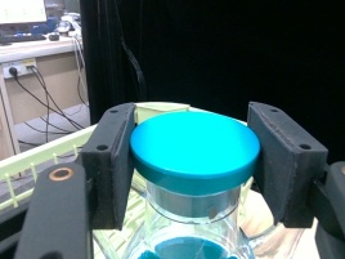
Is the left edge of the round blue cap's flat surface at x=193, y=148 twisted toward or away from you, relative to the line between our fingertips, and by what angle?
1° toward
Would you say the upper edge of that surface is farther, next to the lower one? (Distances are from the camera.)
yes
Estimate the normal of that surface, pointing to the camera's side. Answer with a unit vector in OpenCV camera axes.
(0.01, -0.89, -0.45)
